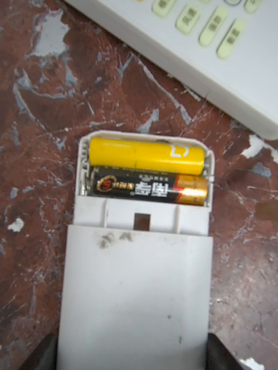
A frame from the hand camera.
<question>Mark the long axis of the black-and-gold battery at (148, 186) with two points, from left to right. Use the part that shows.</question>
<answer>(91, 178) and (207, 194)</answer>
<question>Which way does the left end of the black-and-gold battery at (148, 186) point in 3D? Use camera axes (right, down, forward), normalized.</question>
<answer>(-0.99, -0.13, -0.03)</answer>
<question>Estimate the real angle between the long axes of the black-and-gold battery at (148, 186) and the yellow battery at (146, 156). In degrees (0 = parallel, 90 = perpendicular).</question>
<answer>1 deg</answer>
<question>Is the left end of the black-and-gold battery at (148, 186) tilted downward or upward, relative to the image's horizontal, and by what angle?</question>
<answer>8 deg upward</answer>
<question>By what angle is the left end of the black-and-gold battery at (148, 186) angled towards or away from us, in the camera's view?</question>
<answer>4 deg towards us</answer>
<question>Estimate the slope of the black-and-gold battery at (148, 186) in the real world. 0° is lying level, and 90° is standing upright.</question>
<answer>2 deg</answer>
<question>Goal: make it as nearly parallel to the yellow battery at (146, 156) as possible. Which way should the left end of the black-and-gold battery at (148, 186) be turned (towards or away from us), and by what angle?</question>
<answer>0 deg</answer>
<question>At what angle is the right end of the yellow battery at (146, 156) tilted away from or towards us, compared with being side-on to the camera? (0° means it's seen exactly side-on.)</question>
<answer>3 deg away from us</answer>
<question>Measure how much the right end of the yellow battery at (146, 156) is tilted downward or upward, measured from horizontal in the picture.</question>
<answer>7 deg downward</answer>
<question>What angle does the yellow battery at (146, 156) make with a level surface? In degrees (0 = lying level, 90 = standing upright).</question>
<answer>1 deg</answer>
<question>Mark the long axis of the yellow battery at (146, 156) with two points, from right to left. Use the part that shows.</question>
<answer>(204, 163) and (89, 150)</answer>
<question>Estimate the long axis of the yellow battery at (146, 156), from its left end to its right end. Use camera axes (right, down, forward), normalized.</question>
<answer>(0.99, 0.11, 0.03)</answer>
